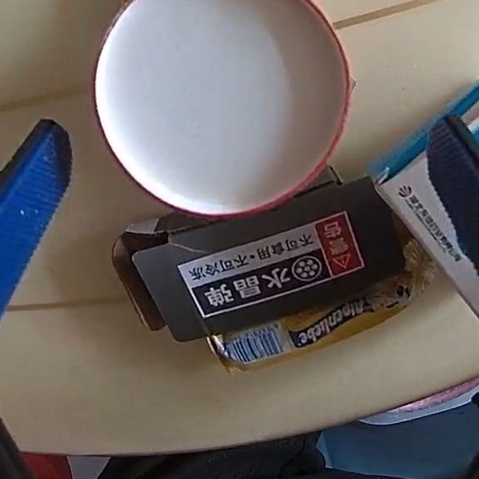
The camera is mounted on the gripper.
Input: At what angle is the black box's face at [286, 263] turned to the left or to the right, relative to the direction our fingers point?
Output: 2 degrees right
